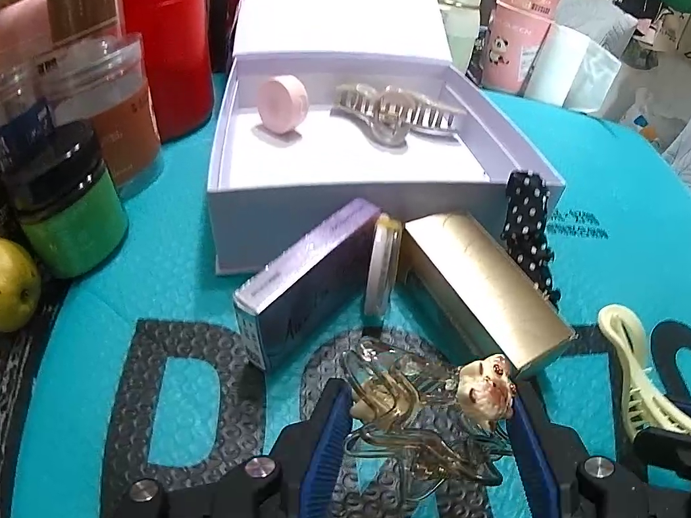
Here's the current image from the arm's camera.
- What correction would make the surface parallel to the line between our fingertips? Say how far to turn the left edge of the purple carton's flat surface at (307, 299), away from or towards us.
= Turn it away from us by 58°
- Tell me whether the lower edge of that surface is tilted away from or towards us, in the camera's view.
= Away
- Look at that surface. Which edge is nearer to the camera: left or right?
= Left
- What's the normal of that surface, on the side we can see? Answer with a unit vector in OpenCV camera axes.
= [0.78, 0.46, -0.42]
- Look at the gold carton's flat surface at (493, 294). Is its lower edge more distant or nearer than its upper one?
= Nearer
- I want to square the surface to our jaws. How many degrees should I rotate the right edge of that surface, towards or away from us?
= Turn it towards us by 12°
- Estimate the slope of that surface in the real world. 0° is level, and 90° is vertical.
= 2°
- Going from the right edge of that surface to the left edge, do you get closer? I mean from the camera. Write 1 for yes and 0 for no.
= 1
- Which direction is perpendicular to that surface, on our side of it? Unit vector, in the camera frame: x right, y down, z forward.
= [0.08, -0.69, -0.72]
